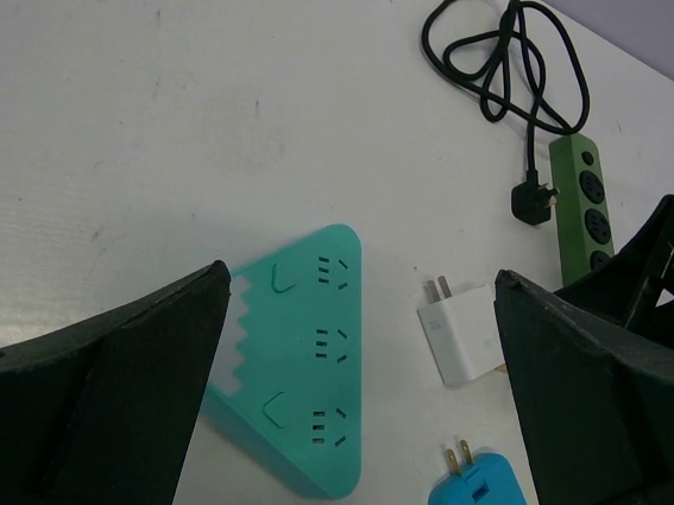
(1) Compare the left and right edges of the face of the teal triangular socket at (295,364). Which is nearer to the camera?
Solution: Left
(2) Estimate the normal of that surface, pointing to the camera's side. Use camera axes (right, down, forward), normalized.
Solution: [0.62, -0.26, -0.74]
